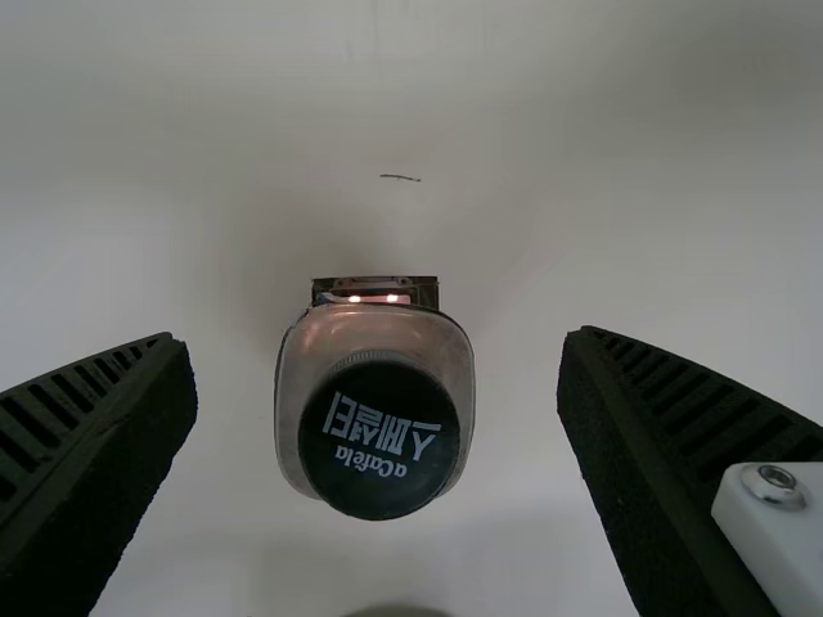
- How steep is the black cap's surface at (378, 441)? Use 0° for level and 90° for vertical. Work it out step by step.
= Normal (right, down, forward): (0.08, 0.07, -0.99)
Up: (0.09, 0.02, -1.00)
Result: 3°
